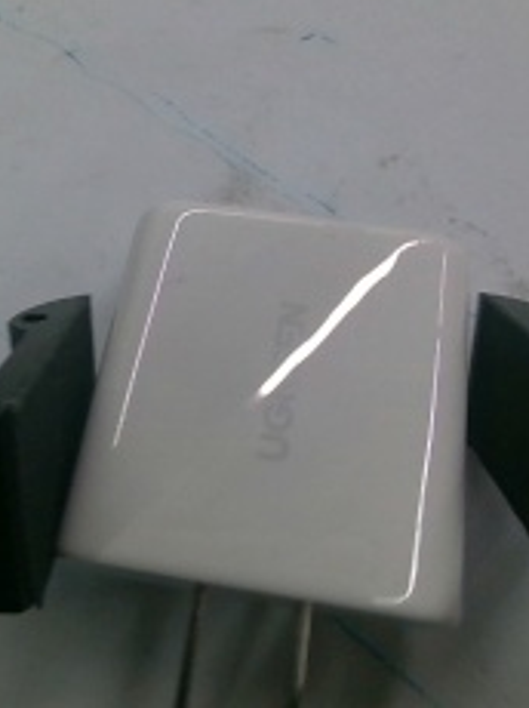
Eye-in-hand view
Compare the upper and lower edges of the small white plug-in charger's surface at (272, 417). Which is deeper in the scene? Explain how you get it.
Normal (right, down, forward): [0.02, -0.34, -0.94]
Result: upper
